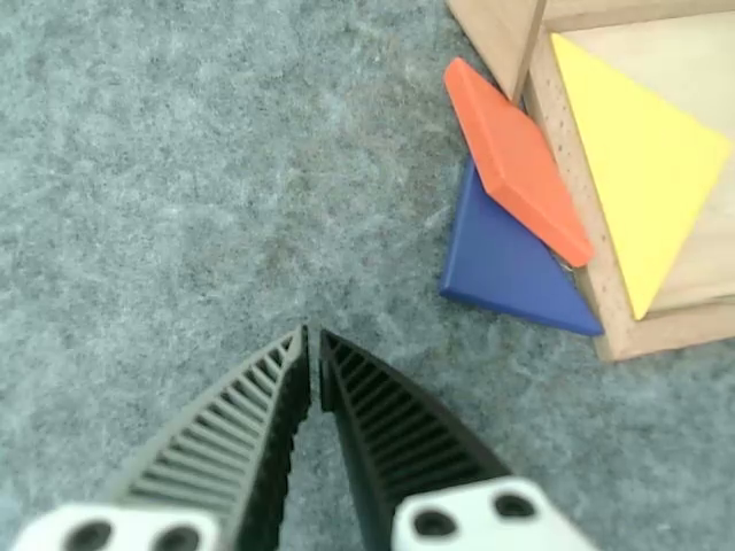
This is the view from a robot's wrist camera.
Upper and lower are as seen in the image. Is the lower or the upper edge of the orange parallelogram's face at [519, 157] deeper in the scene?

upper

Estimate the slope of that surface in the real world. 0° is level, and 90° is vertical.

31 degrees

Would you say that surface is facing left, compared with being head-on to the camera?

no

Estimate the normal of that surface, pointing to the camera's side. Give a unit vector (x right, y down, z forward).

x=0.52, y=-0.42, z=-0.74

